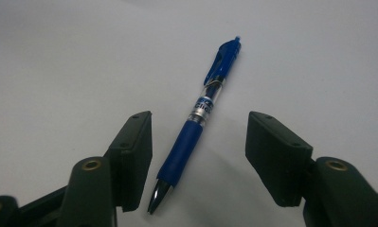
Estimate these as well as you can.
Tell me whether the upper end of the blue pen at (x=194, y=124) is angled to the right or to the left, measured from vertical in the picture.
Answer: to the right
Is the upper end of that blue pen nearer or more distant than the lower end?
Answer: more distant
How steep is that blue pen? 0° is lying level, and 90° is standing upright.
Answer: 0 deg
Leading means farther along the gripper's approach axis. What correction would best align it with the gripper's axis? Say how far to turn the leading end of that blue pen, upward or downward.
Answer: turn it 38 deg downward
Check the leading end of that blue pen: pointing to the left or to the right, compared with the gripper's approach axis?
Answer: to the right
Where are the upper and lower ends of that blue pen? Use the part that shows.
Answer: (x=236, y=35) and (x=151, y=214)
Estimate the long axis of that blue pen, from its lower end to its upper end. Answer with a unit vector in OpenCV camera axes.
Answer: (0.38, -0.75, 0.54)
